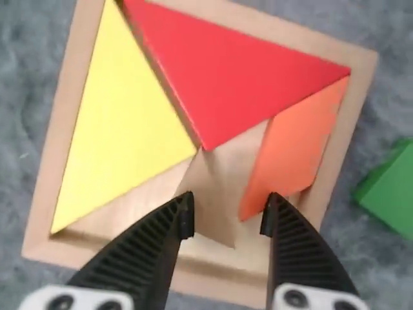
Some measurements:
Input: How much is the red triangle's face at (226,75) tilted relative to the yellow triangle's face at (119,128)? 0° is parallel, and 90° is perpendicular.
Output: 2 deg.
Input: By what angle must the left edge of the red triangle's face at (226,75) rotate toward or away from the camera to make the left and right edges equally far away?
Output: Turn it 8 deg away from the camera.
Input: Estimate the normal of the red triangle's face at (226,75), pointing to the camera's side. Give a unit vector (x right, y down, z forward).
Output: (0.07, 0.11, -0.99)
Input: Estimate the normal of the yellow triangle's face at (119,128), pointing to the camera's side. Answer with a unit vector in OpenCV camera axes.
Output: (0.04, 0.11, -0.99)
